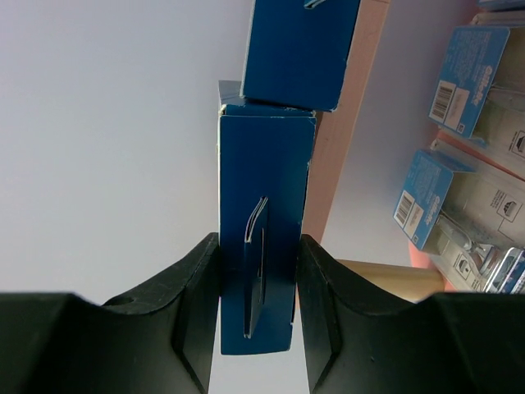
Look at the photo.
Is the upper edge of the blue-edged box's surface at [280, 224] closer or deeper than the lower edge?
Closer

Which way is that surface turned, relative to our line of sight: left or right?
Right

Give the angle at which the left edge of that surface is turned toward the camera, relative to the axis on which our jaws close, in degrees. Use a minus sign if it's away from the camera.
5

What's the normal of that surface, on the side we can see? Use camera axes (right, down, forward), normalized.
x=0.09, y=0.36, z=-0.93

